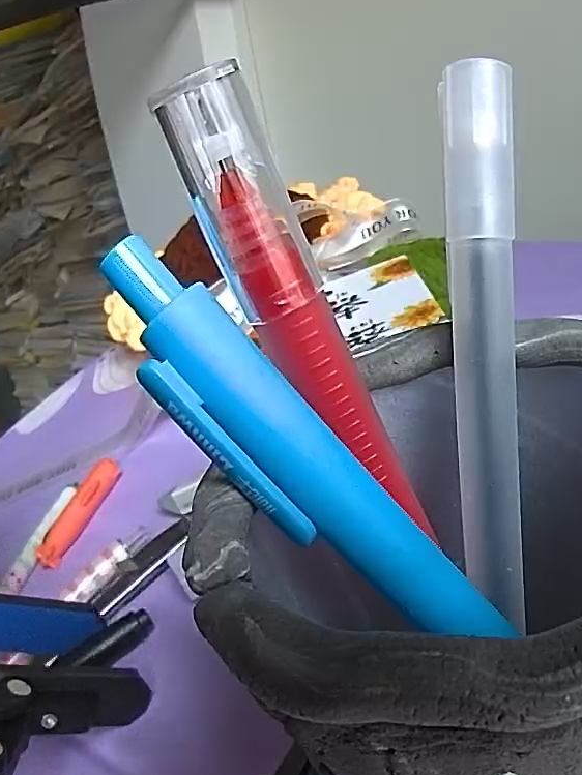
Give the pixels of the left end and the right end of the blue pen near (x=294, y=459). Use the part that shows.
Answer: (x=103, y=258) and (x=499, y=654)
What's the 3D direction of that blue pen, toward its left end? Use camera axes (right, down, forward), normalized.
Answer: (-0.69, -0.72, -0.06)
